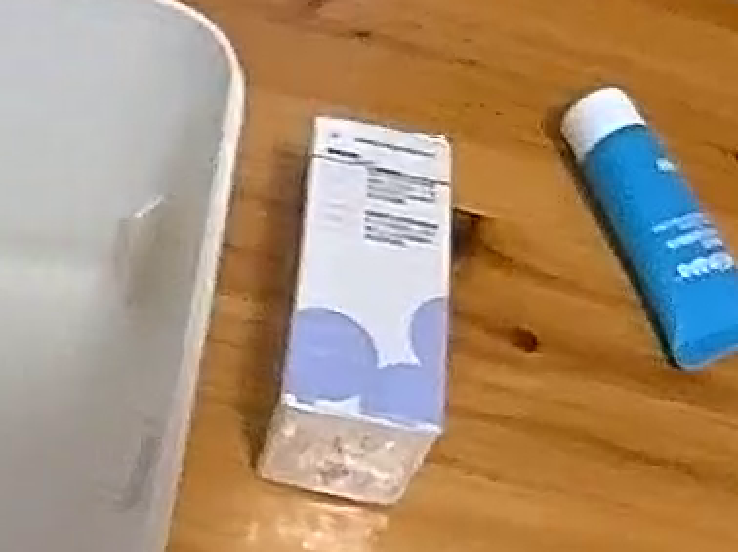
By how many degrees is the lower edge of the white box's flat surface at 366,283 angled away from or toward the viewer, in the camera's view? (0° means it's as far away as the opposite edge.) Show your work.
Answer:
Normal (right, down, forward): (0.23, -0.60, -0.77)
Result: 37° toward the viewer
